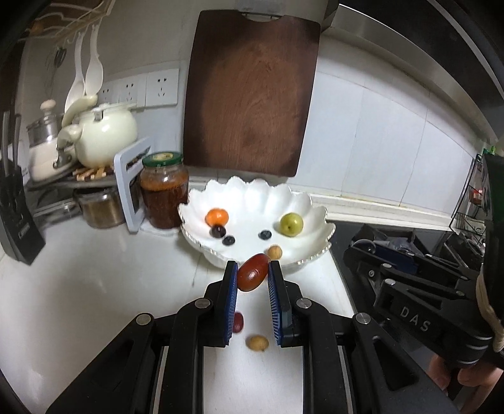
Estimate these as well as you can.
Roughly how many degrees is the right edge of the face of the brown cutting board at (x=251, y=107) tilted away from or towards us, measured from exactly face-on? 1° towards
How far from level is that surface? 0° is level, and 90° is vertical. 89°
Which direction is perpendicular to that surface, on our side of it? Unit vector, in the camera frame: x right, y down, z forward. (-0.01, 0.48, -0.88)
